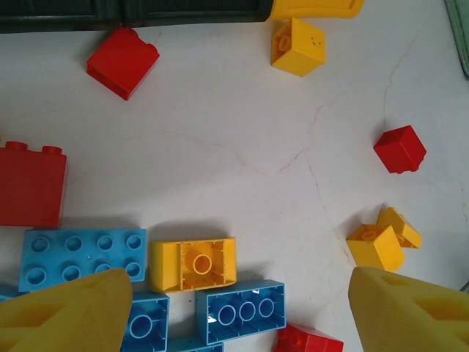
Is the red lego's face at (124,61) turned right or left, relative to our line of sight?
Right.
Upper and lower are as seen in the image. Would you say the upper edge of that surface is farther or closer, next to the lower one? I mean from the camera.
Farther.
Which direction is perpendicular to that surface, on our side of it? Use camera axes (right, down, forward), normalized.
x=0.47, y=-0.12, z=-0.87
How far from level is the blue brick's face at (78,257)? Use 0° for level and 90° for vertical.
1°.
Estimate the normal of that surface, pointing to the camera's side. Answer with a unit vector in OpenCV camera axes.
x=0.47, y=-0.15, z=-0.87
